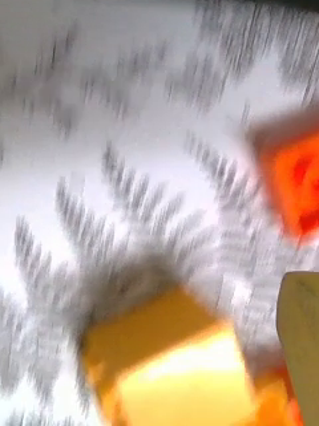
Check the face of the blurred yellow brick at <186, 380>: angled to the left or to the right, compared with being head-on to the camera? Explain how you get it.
Normal (right, down, forward): (0.34, 0.22, -0.91)
Result: To the right.
